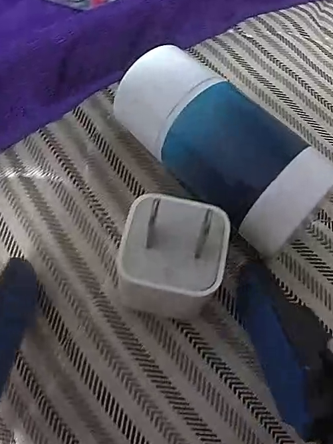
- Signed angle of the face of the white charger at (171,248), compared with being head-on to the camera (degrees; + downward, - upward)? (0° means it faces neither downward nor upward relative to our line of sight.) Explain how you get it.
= Normal (right, down, forward): (0.07, -0.41, -0.91)
Result: -21
